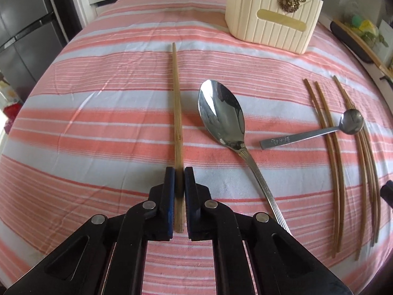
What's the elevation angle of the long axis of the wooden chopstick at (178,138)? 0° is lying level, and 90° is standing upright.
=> 2°
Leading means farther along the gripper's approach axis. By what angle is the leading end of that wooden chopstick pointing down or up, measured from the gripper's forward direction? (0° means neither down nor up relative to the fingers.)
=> up by 42°
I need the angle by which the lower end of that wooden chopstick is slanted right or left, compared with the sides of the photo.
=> right by 2°
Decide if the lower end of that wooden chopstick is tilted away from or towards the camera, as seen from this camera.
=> towards
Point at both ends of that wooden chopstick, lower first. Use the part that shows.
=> (181,232) and (174,42)
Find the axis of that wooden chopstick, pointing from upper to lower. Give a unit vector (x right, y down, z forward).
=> x=0.08, y=0.89, z=-0.44
